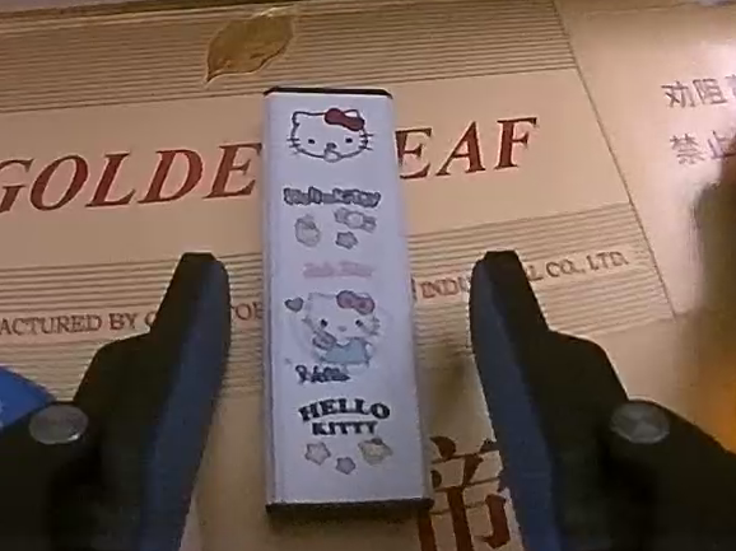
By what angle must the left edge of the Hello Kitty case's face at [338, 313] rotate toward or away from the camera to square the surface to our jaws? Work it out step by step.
Normal (right, down, forward): (0.14, -0.42, -0.89)
Line between the fingertips: (1.00, 0.00, 0.03)
Result: Turn it away from the camera by 6 deg.
